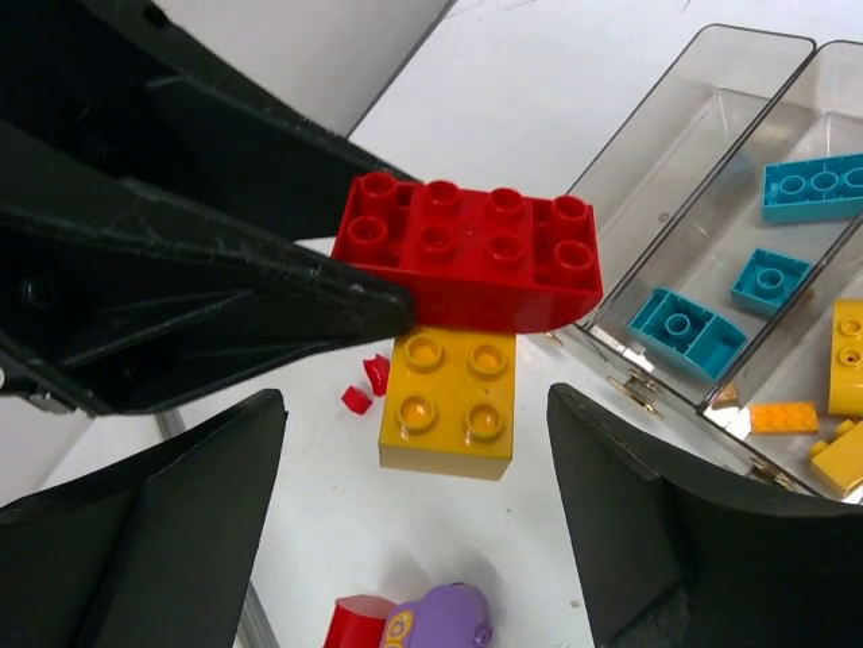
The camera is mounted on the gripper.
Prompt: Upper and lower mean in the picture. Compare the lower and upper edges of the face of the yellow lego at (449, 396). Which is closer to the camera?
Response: Lower.

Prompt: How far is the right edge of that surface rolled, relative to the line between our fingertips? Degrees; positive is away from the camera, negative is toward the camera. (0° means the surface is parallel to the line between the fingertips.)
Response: 3

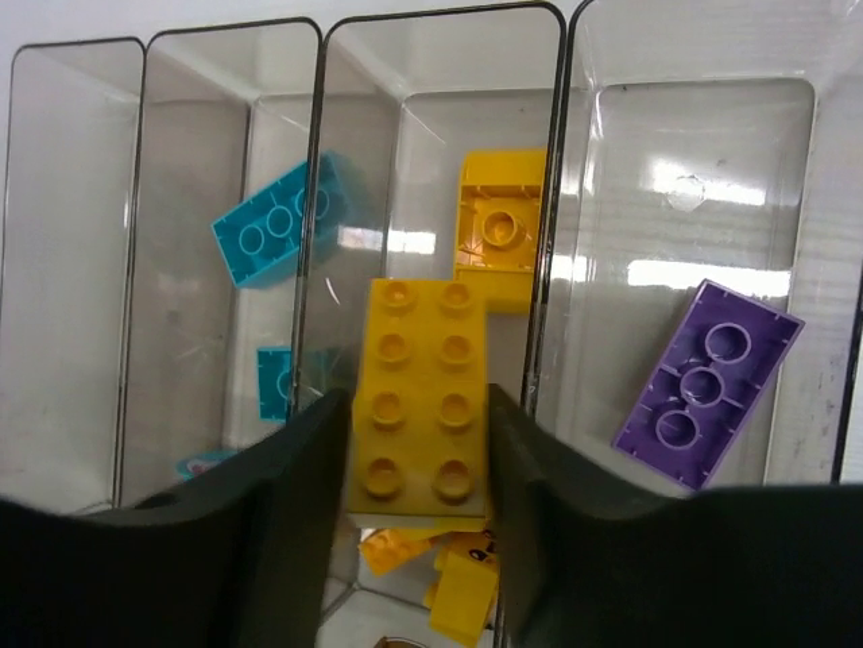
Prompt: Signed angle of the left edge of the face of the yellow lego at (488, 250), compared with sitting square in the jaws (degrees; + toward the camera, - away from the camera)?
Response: -21

